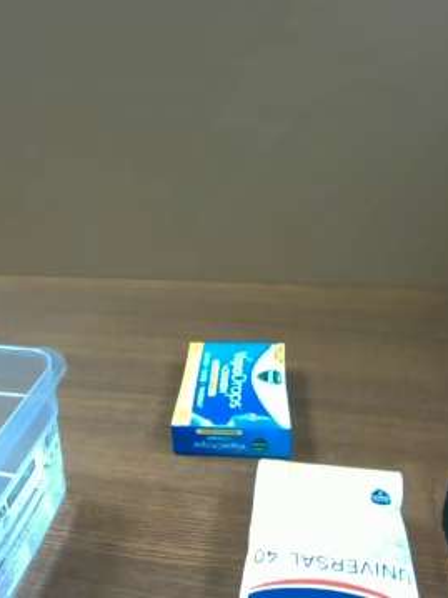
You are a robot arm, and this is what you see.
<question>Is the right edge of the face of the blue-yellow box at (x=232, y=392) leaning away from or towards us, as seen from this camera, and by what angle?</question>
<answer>3 degrees towards us.</answer>
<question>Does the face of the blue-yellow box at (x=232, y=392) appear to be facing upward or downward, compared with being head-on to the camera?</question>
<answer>Upward.</answer>
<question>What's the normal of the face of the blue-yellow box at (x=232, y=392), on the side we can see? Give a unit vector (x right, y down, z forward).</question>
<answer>[-0.04, -0.89, -0.45]</answer>
